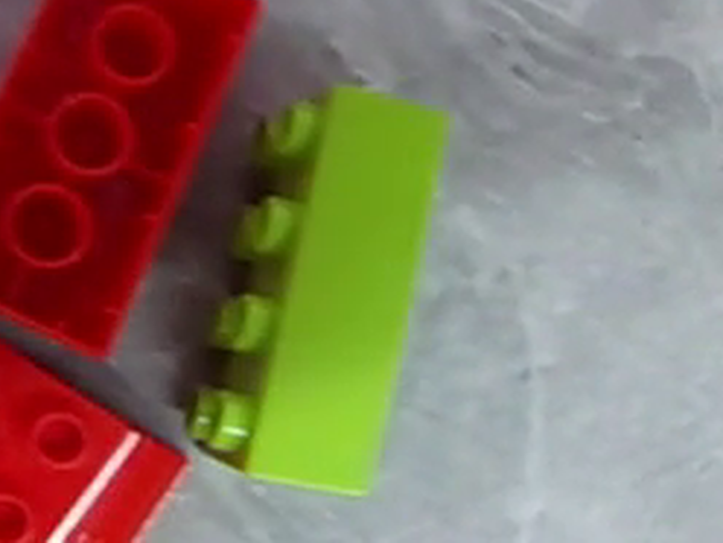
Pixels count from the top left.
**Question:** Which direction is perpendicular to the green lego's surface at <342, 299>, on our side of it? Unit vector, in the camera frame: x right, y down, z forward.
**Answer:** [0.34, -0.02, -0.94]

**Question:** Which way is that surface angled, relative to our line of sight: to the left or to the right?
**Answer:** To the right

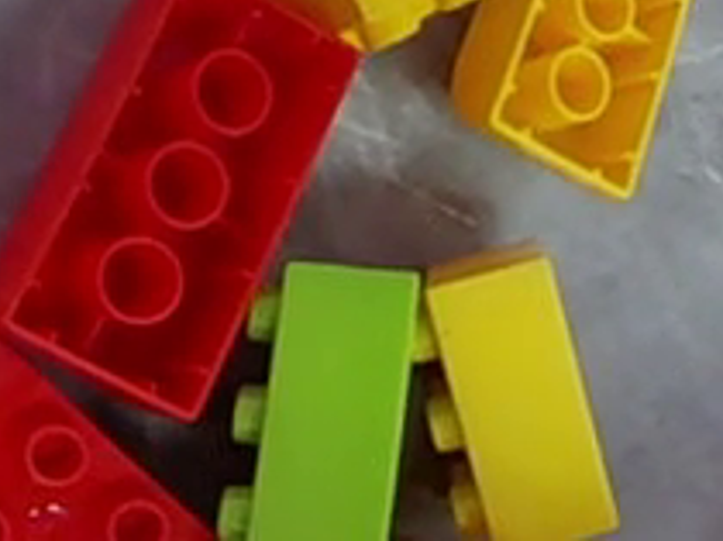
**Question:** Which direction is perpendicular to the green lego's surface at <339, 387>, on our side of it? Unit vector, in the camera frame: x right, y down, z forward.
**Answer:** [0.09, -0.10, -0.99]

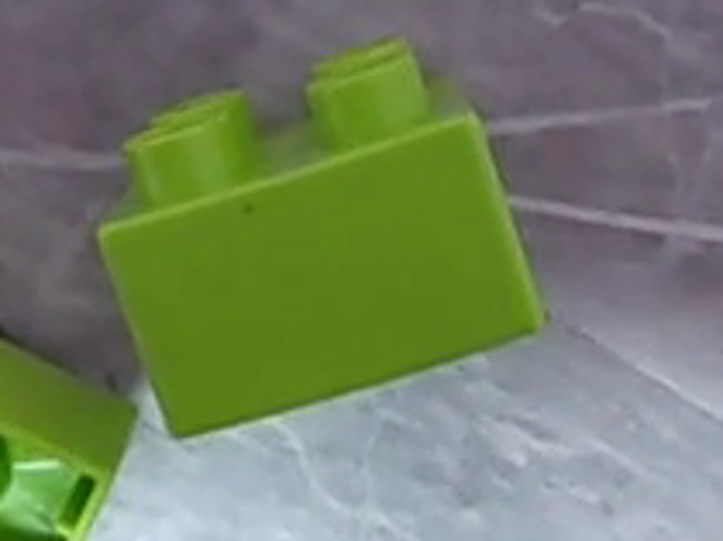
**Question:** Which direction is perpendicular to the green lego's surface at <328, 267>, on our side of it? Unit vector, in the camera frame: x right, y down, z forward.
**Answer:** [0.02, 0.26, -0.97]

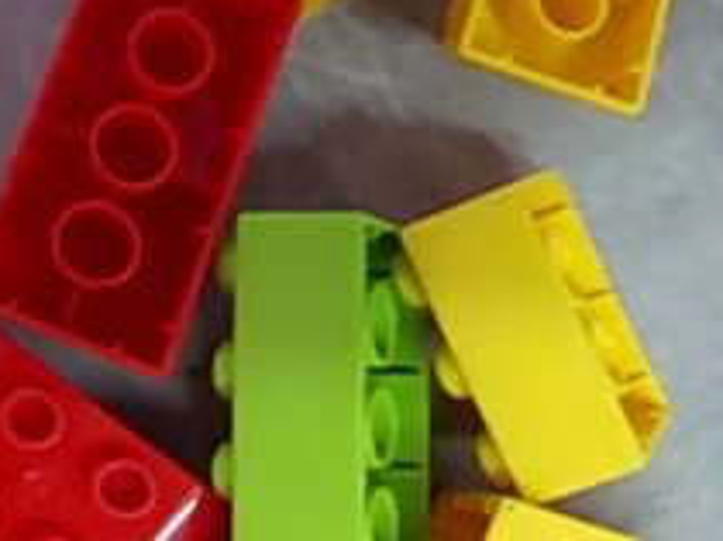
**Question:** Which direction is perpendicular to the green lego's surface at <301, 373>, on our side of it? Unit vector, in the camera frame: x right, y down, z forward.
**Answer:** [-0.25, -0.08, -0.96]

